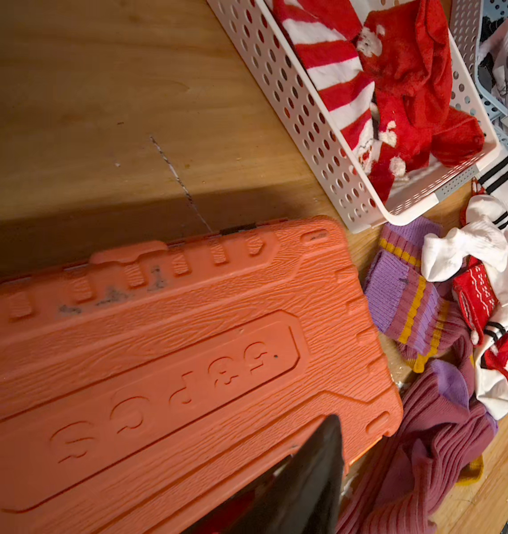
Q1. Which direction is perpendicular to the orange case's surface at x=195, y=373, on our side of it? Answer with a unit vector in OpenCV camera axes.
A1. [0.16, -0.14, -0.98]

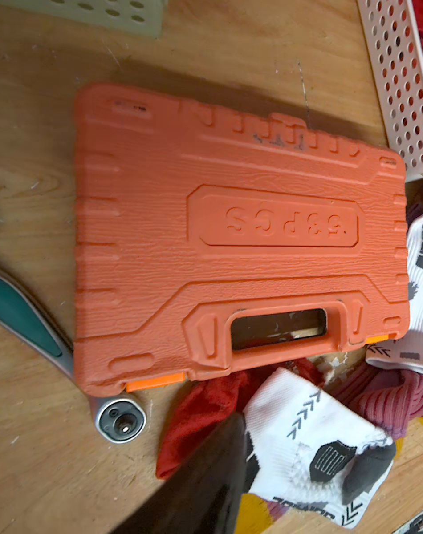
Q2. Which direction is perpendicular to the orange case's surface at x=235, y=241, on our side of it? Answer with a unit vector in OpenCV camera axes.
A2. [0.12, -0.01, -0.99]

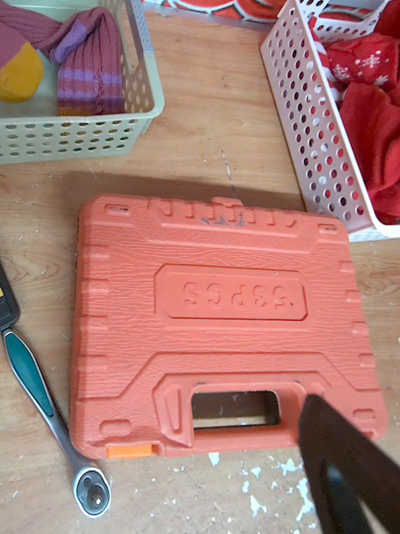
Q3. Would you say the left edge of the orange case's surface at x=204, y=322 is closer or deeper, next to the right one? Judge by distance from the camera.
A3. Closer.

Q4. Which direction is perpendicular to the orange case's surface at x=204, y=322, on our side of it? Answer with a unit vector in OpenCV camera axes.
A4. [0.42, -0.23, -0.88]

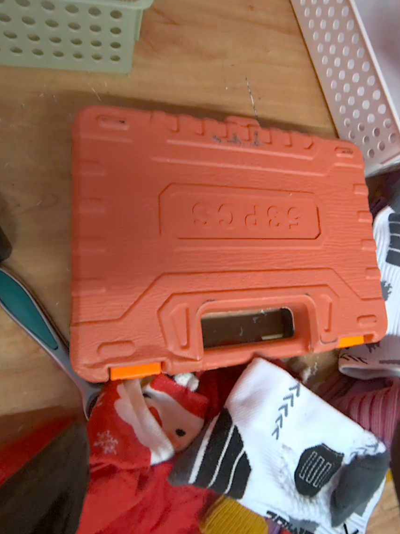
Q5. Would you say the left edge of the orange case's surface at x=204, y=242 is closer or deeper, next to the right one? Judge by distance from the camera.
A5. Closer.

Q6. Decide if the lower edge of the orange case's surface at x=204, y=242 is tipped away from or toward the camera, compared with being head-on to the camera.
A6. Toward.

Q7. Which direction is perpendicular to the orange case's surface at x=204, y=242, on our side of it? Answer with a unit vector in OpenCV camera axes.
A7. [0.24, -0.16, -0.96]

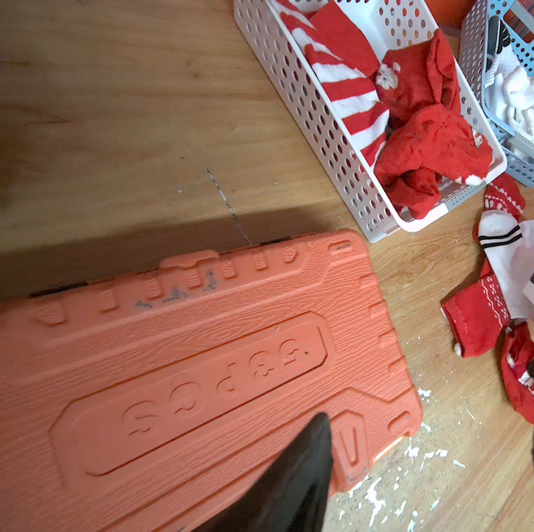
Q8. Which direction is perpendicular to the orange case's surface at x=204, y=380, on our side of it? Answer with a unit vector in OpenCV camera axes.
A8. [0.12, -0.22, -0.97]

